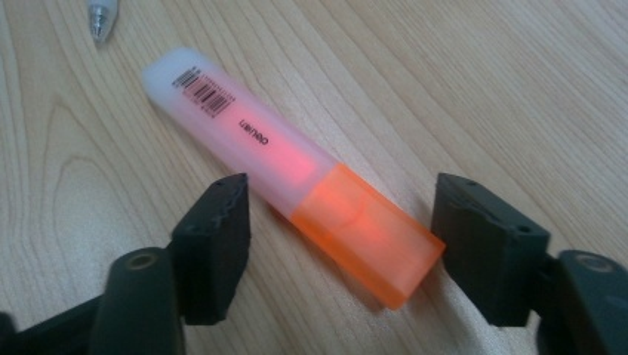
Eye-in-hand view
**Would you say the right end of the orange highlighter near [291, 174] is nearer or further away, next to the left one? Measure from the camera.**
Nearer

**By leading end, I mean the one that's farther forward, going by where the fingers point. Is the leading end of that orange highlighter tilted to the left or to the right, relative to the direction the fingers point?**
To the left

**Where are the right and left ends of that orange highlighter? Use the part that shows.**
[420, 283] and [154, 58]

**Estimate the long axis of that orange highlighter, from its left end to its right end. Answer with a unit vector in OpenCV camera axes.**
x=0.74, y=0.61, z=-0.30

